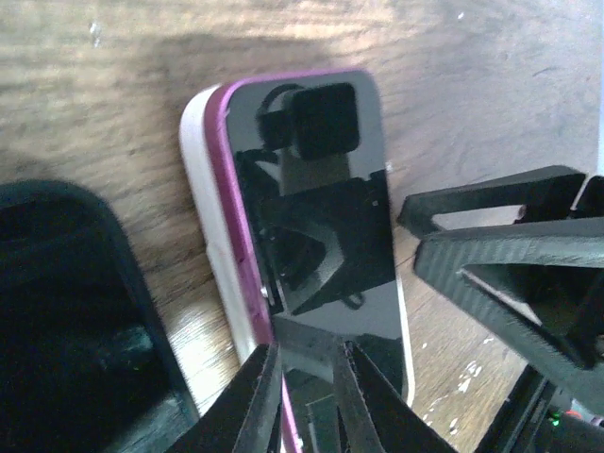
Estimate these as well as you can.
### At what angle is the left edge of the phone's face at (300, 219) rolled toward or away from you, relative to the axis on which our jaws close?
42 deg toward

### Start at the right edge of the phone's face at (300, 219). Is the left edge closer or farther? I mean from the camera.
closer

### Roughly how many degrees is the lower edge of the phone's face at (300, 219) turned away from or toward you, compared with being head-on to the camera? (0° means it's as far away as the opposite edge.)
3 deg away

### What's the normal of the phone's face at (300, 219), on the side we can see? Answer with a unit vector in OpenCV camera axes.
[0.66, 0.06, -0.75]

